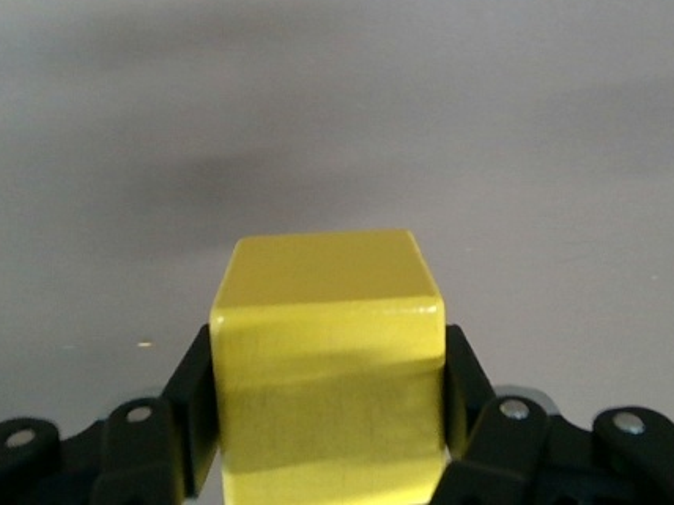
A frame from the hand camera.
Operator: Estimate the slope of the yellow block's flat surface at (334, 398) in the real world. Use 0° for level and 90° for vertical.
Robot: 9°
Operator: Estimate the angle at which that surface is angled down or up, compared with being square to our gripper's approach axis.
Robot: 1° up
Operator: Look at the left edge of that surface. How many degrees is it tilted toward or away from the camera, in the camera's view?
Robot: 2° toward the camera
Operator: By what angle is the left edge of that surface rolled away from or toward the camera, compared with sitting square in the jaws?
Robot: 5° toward the camera
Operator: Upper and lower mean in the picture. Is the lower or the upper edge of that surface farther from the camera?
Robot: the lower edge
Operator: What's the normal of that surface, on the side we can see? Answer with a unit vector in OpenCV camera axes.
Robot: x=0.03, y=0.29, z=-0.95
